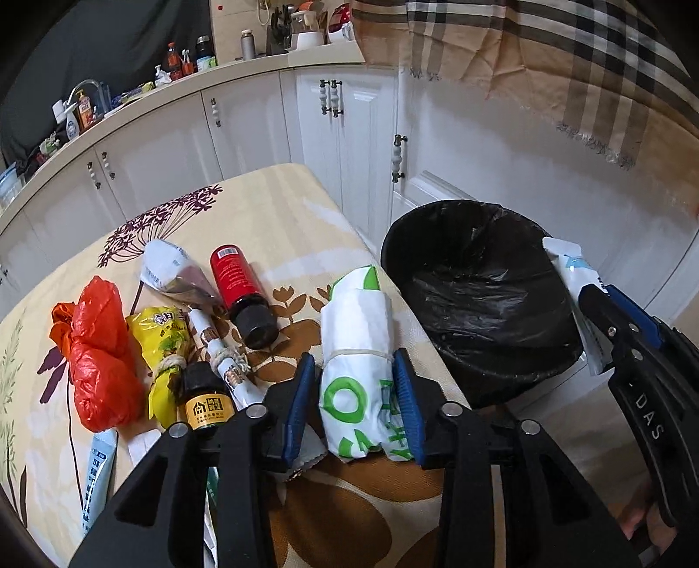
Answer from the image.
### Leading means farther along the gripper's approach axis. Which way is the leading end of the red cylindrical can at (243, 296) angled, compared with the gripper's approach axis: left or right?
left

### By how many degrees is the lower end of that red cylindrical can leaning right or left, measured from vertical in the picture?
23° right

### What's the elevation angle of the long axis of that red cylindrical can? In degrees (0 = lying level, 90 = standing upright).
5°

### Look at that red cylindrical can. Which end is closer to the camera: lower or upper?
lower

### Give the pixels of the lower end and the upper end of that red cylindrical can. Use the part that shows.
(266, 346) and (222, 245)

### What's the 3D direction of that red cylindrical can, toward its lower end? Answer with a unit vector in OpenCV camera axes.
(0.54, 0.68, -0.50)

